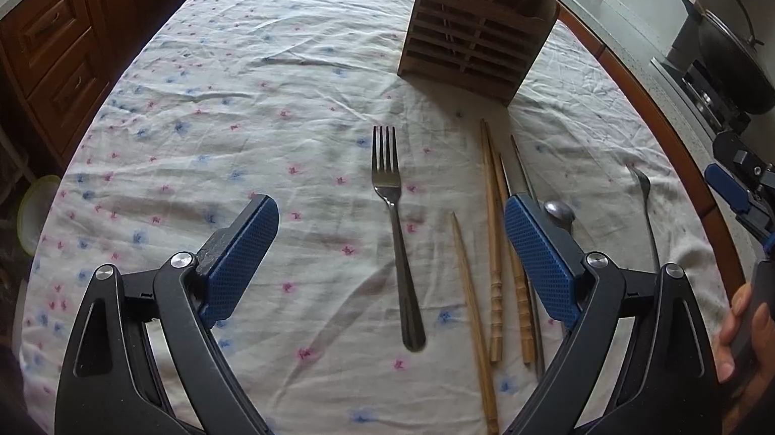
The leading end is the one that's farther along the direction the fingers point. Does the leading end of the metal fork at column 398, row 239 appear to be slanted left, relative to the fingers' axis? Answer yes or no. yes
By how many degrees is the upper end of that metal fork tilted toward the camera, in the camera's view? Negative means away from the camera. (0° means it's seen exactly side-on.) -24
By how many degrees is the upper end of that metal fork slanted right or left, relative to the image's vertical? left by 10°
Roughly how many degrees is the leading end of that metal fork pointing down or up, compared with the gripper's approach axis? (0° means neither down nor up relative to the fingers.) up by 30°
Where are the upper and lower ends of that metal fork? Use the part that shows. column 379, row 125 and column 417, row 351
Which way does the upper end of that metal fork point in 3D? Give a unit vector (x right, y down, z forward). (-0.13, -0.90, 0.42)
